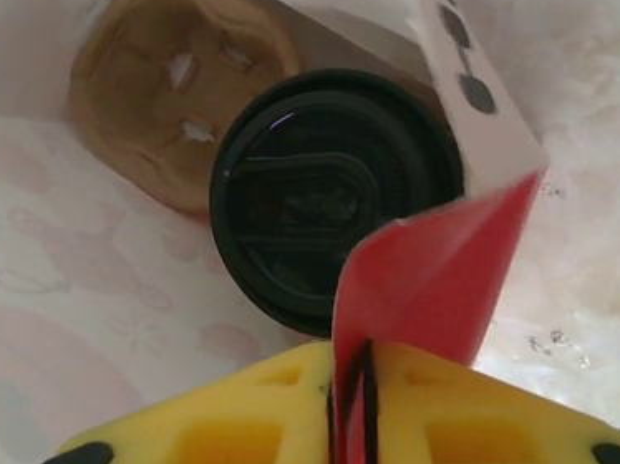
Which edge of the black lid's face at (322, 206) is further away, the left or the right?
Left.

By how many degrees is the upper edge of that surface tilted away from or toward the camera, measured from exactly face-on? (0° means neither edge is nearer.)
Toward by 6°.

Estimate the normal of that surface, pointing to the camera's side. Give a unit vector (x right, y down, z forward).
x=-0.35, y=0.13, z=-0.93

